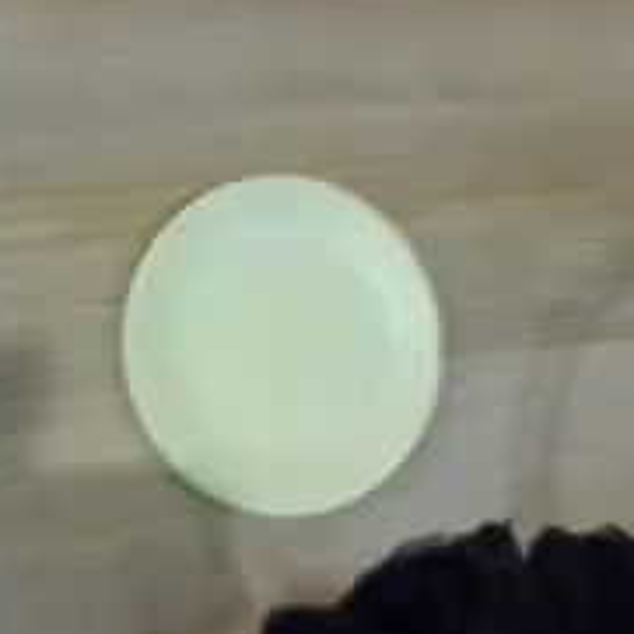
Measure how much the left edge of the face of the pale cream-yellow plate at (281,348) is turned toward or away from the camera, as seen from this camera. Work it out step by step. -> Normal (right, down, forward): (0.36, -0.10, -0.93)
Result: 20° toward
